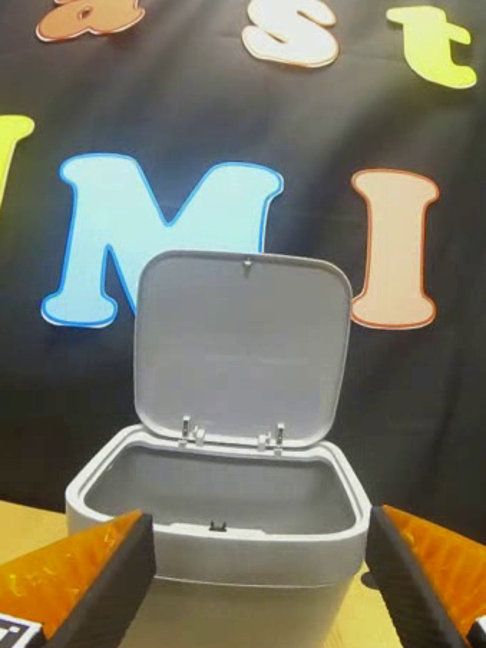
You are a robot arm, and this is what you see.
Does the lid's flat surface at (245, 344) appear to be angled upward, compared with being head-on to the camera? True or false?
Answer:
false
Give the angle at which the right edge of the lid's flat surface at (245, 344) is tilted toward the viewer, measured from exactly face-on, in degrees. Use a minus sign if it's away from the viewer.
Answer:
-3
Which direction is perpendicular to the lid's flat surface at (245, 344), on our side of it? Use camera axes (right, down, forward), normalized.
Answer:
(0.05, 0.20, -0.98)
